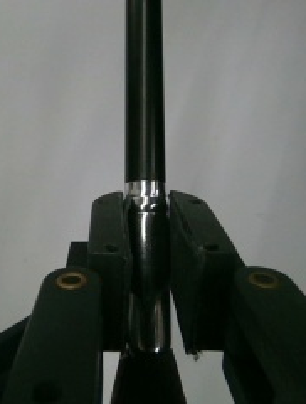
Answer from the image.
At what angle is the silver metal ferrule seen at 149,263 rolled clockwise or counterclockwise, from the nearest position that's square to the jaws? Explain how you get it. Ends: upper 146,180; lower 152,351
Axis, lower to upper (right, down, forward): (-0.03, -1.00, 0.08)
Fingers: (-0.11, -0.30, 0.95)
Result: 2 degrees counterclockwise
